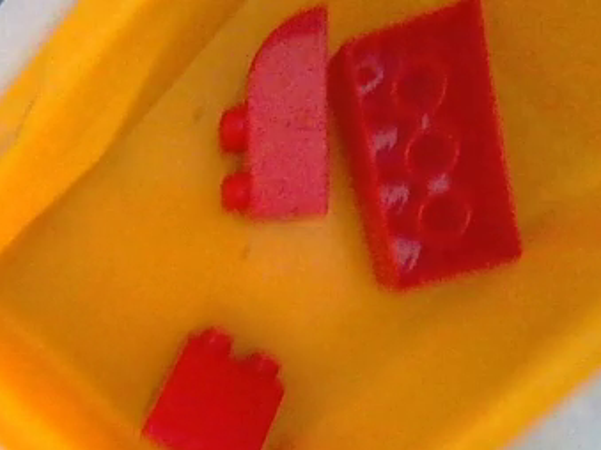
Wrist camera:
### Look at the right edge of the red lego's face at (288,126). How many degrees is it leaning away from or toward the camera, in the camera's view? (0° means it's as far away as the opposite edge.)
0°

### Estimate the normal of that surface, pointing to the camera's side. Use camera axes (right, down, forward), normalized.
[0.01, 0.08, -1.00]

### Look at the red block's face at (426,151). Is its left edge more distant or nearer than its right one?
nearer

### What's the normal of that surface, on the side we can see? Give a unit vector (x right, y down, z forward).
[0.10, -0.03, -0.99]

